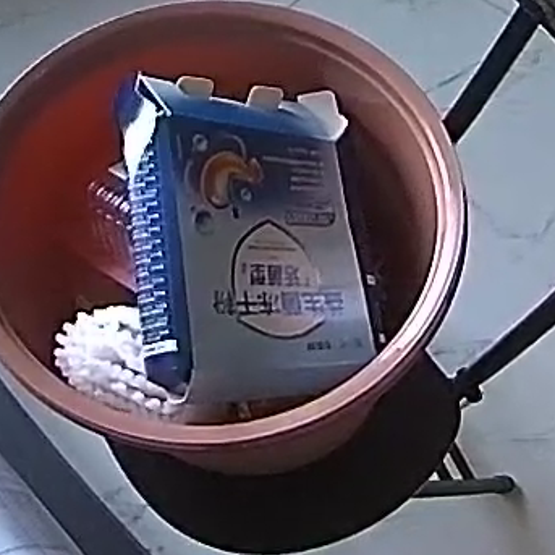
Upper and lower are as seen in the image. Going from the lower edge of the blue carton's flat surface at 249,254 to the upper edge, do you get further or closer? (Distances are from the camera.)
further
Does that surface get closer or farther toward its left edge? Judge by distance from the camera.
closer
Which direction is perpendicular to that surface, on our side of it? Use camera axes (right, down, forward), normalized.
[0.61, -0.24, -0.75]
